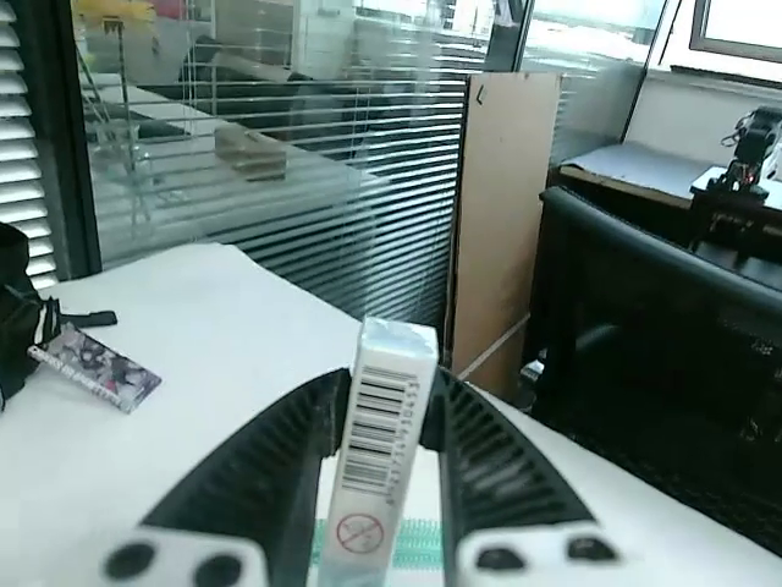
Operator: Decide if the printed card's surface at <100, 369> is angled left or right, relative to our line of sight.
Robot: Right.
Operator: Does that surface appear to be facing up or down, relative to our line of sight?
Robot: Up.
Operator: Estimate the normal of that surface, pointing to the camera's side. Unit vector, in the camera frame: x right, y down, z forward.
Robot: [0.48, -0.72, -0.51]
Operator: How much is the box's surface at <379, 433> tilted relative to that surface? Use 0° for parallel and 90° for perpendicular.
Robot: 77°.
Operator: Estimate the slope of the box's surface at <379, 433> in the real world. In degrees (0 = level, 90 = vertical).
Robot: 81°.
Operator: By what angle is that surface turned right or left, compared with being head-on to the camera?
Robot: 6° left.
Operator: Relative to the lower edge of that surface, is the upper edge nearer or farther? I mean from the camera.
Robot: Nearer.
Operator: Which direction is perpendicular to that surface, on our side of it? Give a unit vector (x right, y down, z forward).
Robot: [-0.07, 0.32, -0.95]
